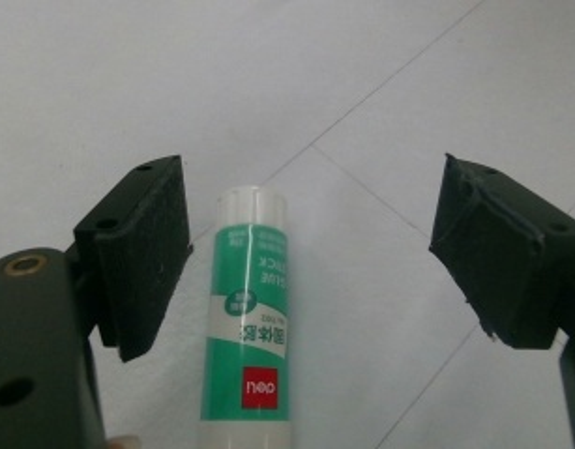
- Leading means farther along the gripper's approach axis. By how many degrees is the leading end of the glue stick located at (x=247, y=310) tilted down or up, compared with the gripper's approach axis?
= Up by 47°
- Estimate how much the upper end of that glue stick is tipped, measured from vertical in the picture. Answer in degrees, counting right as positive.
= 1
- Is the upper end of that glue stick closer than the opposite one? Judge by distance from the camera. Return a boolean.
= False
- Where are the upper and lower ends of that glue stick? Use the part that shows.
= (x=249, y=187) and (x=245, y=448)
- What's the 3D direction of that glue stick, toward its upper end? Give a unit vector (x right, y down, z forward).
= [-0.03, -0.90, 0.44]
